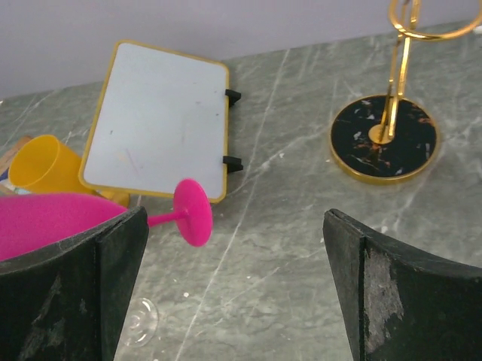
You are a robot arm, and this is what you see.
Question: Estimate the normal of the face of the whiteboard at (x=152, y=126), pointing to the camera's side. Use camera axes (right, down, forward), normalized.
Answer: x=0.30, y=-0.43, z=-0.85

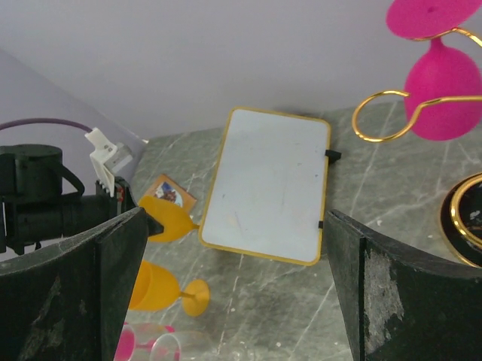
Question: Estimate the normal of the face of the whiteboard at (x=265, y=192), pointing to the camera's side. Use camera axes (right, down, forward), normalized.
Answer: x=0.00, y=-0.41, z=-0.91

